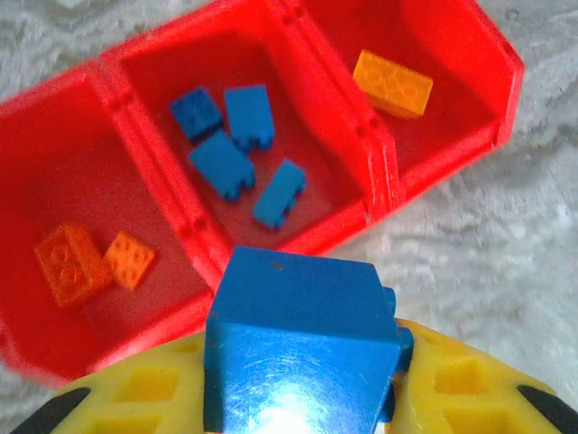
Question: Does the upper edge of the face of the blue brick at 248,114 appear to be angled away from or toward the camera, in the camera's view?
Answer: Away from the camera.

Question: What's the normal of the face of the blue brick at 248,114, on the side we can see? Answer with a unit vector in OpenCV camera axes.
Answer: (0.08, -0.13, -0.99)

